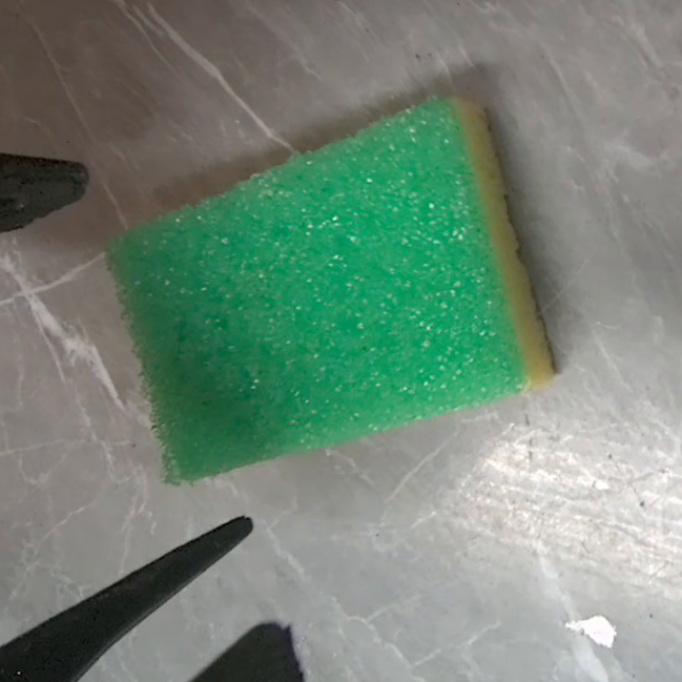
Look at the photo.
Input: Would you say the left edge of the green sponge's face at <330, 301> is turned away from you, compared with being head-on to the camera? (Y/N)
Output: Y
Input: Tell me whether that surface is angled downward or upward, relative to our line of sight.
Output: Downward.
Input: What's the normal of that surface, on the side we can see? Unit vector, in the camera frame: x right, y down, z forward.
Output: [-0.64, 0.17, -0.75]
